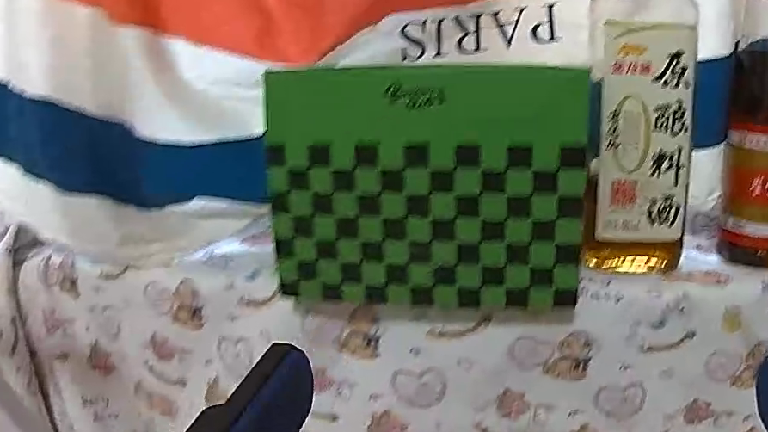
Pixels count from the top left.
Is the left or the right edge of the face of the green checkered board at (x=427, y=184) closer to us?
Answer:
The right edge
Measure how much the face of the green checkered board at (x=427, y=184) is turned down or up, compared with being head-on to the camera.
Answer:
Down by 14°
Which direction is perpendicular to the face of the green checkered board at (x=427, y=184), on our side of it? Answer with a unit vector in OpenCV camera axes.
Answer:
x=-0.21, y=0.29, z=-0.93
